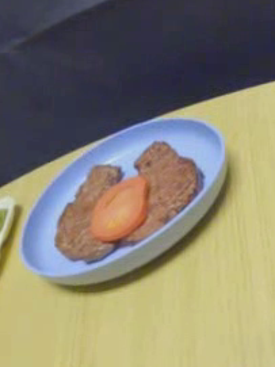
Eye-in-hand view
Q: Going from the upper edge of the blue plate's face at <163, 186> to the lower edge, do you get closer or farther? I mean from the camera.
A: Closer.
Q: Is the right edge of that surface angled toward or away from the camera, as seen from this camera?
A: Toward.
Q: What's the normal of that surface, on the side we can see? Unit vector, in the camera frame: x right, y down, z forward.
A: x=-0.48, y=-0.71, z=-0.52
